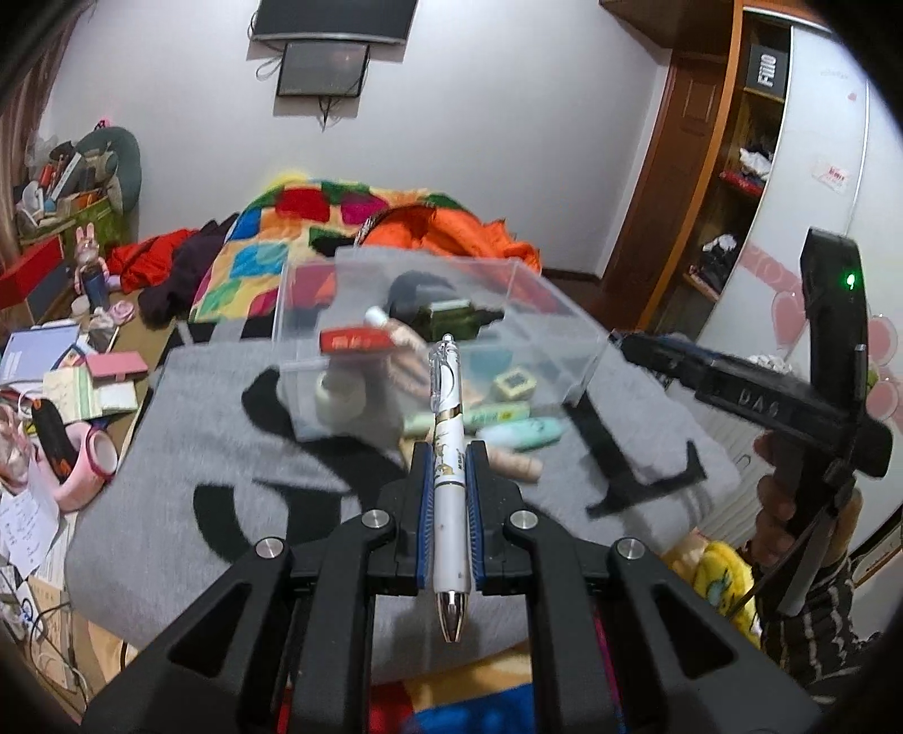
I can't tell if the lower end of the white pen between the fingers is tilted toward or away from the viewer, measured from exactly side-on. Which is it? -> toward the viewer
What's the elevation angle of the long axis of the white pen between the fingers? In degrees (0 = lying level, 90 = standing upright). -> 1 degree
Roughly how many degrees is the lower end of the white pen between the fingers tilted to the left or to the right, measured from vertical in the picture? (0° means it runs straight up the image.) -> to the right by 1 degree
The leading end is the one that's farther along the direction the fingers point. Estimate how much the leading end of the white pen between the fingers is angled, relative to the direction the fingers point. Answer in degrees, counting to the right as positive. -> -1
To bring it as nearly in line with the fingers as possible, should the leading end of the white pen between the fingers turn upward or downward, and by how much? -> turn it downward by 20 degrees
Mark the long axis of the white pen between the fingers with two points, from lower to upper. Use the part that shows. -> (453, 641) and (446, 335)
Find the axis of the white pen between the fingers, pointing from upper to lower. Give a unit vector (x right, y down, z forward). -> [0.02, 0.59, -0.81]
